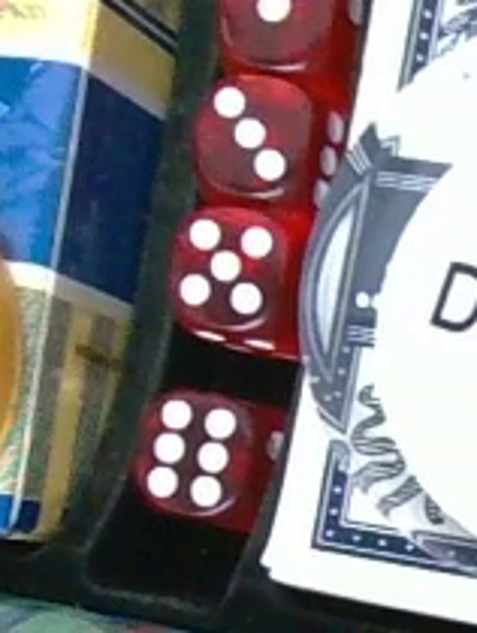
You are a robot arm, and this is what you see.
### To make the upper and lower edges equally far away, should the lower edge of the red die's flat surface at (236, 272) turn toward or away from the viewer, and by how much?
turn it away from the viewer by 12°

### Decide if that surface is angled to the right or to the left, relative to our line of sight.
to the left

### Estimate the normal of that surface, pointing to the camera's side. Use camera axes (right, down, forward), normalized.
[-0.50, -0.15, -0.85]

